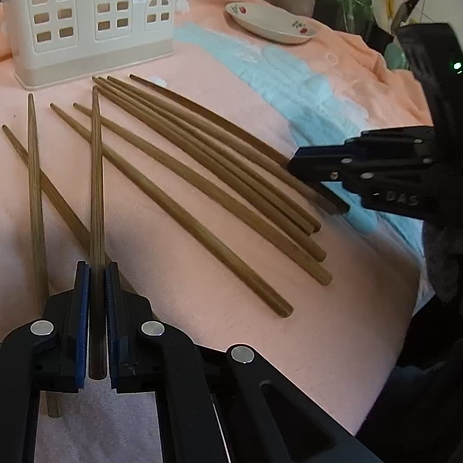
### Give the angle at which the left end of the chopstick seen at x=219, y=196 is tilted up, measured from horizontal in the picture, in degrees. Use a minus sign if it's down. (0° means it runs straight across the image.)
35

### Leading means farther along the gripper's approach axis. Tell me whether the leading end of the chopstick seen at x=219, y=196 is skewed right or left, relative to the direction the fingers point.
left

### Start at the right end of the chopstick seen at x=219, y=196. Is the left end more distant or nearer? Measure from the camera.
more distant

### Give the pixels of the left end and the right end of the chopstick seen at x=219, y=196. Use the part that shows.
x=100, y=119 and x=330, y=281

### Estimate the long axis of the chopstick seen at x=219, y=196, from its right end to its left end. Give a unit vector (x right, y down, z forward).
x=-0.80, y=-0.59, z=0.08

